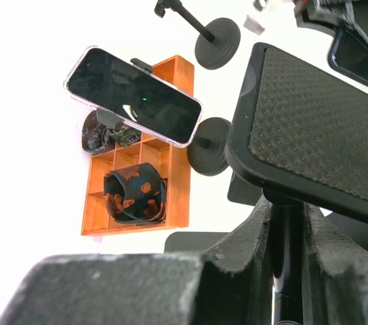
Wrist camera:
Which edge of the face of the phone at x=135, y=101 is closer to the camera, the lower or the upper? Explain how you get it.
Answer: Normal (right, down, forward): (0.30, -0.20, -0.93)
Result: the lower edge
